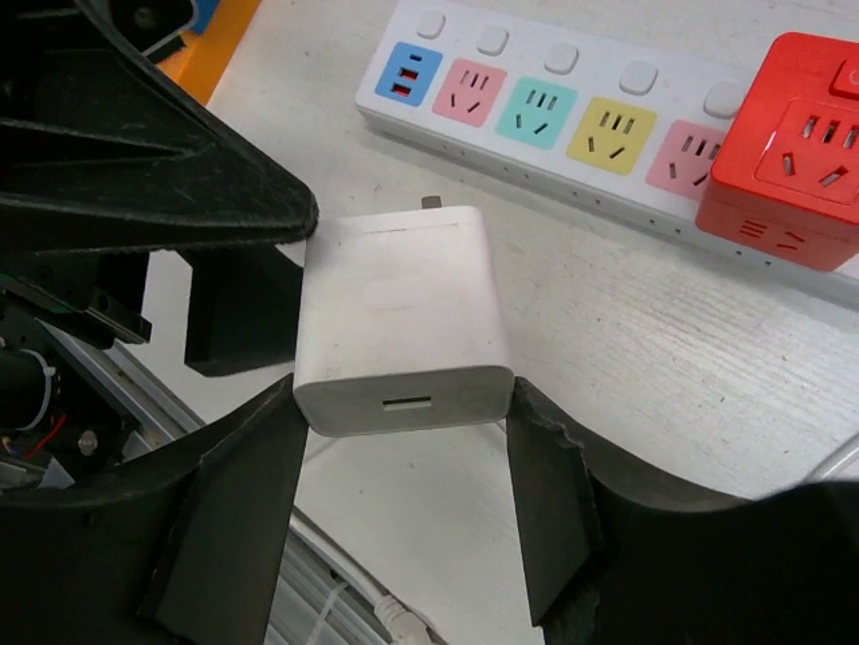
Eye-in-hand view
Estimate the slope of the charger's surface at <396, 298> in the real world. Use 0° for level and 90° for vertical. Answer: 32°
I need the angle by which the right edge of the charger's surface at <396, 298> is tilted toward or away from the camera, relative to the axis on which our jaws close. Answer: toward by 4°
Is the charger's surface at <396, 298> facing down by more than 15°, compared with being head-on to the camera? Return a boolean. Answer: false
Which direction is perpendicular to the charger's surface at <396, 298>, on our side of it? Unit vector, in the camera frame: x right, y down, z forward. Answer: x=-0.07, y=-0.58, z=-0.81
